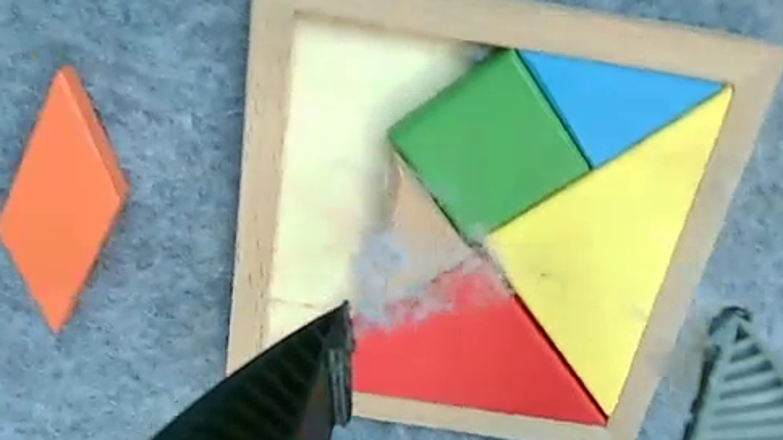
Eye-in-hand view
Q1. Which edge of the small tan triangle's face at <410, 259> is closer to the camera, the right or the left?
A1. the right edge

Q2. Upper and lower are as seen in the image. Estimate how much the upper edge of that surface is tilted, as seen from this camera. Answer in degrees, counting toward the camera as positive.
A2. 16

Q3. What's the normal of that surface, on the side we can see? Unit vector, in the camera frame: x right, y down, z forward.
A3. (-0.35, 0.21, -0.91)

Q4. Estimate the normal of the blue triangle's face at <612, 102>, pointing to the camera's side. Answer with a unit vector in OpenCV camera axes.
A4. (-0.01, 0.38, -0.93)

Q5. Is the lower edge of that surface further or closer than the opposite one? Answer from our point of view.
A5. further

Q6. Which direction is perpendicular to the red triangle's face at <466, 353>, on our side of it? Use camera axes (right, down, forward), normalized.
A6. (-0.03, 0.43, -0.90)

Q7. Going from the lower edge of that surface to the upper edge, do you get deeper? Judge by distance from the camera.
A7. no

